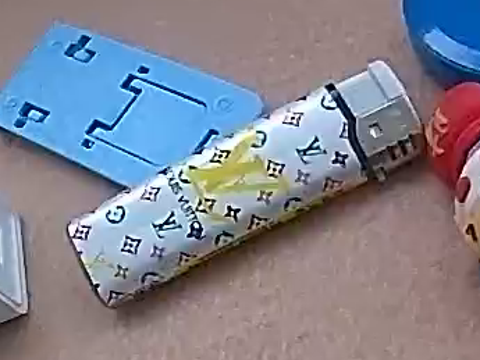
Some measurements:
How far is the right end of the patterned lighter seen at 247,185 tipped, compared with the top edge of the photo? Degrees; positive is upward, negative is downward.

28

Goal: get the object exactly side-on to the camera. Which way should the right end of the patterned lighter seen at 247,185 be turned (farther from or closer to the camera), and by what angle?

Turn it 2° farther from the camera.

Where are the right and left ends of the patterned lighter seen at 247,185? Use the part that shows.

412,102 and 84,273

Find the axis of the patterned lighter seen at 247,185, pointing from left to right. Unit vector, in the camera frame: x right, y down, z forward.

x=0.88, y=-0.48, z=-0.03

